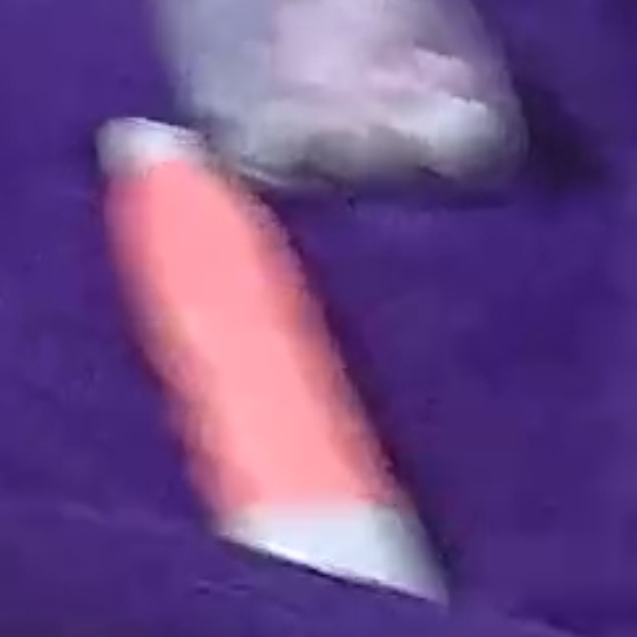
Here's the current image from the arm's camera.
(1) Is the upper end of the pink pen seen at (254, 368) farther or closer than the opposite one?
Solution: Farther.
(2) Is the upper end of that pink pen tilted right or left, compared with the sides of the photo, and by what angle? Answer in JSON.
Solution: {"direction": "left", "degrees": 26}
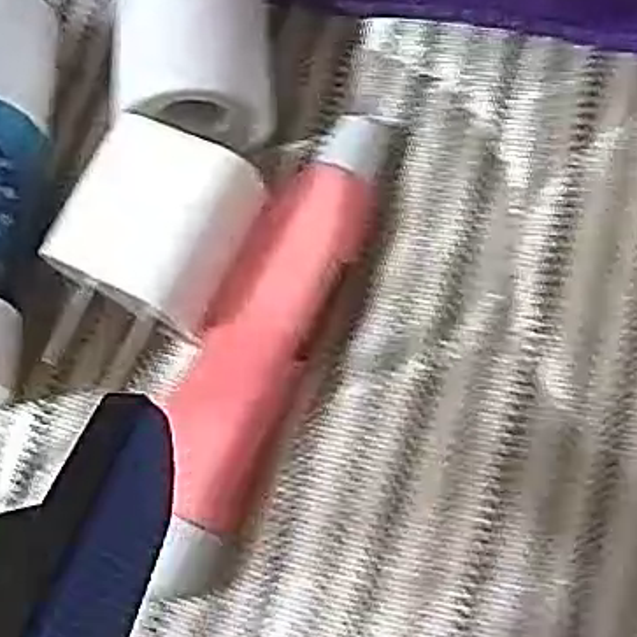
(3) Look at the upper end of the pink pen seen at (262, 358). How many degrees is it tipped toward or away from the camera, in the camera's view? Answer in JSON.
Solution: {"direction": "away", "degrees": 7}
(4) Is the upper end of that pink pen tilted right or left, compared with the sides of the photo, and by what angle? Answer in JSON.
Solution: {"direction": "right", "degrees": 22}
